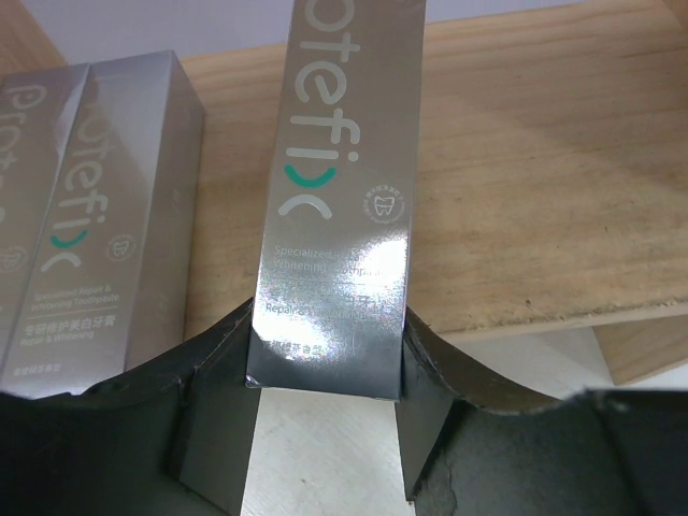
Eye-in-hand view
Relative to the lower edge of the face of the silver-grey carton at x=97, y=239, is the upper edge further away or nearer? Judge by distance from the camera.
Further away
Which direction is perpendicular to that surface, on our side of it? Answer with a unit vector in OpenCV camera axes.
[-0.06, -0.47, -0.88]
